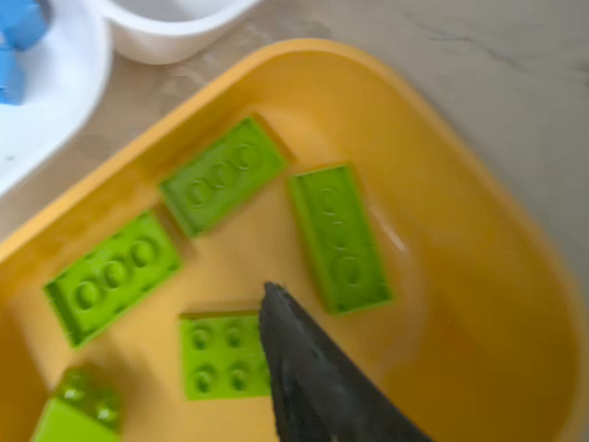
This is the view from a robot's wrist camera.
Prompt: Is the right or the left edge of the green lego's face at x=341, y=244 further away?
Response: right

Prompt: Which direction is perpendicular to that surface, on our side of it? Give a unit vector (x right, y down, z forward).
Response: (0.35, -0.01, -0.94)

